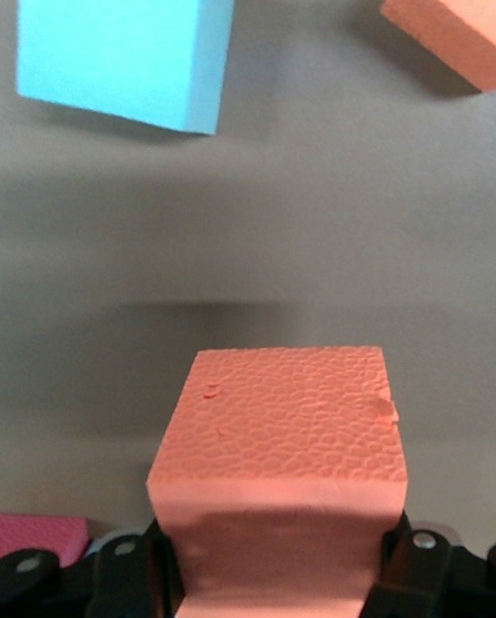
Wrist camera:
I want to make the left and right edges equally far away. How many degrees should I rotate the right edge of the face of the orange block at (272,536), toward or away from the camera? Turn it away from the camera by 5 degrees.
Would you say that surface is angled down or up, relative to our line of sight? Down.
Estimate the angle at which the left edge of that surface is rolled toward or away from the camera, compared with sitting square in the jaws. 0 degrees.
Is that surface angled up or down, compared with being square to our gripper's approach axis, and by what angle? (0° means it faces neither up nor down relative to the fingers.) Down by 17 degrees.
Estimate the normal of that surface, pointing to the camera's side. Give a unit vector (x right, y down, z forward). x=-0.11, y=0.39, z=-0.91
